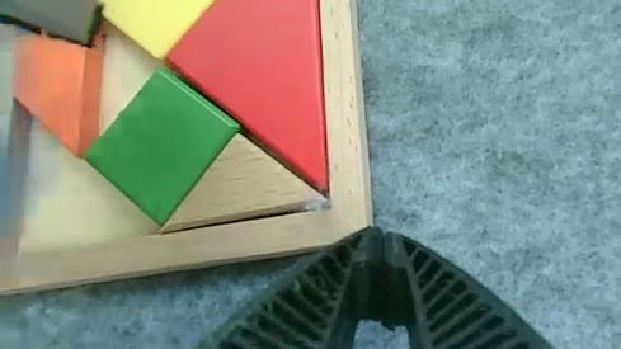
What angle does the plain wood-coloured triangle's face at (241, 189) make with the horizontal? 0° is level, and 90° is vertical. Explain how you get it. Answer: Normal (right, down, forward): [-0.35, -0.21, -0.91]
Up: [-0.35, -0.24, -0.90]
Result: 2°
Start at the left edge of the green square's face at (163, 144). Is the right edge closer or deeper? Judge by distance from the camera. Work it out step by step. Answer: Normal (right, down, forward): [-0.36, -0.22, -0.90]
Result: closer
